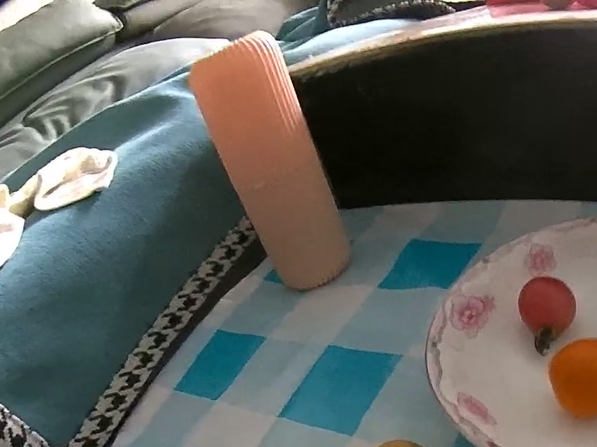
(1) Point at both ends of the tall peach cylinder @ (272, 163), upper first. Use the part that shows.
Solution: (226, 45) and (324, 283)
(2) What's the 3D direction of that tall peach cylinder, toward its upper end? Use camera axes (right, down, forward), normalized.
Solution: (-0.39, -0.84, -0.37)
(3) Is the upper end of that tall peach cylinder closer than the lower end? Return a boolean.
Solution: True
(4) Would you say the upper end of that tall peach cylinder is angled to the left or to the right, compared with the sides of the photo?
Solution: Left.
